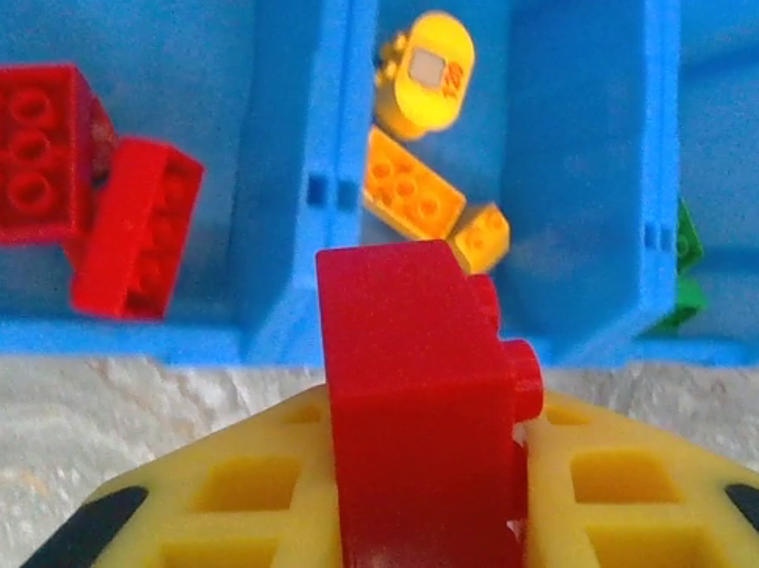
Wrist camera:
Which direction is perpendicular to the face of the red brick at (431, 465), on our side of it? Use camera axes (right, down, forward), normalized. (0.11, 0.39, -0.91)
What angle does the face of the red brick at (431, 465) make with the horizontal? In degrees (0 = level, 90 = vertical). 25°
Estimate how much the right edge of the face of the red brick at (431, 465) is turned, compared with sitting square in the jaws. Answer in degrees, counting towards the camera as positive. -11
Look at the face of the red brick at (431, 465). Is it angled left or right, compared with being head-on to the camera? Right
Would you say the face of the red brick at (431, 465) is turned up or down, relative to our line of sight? Down
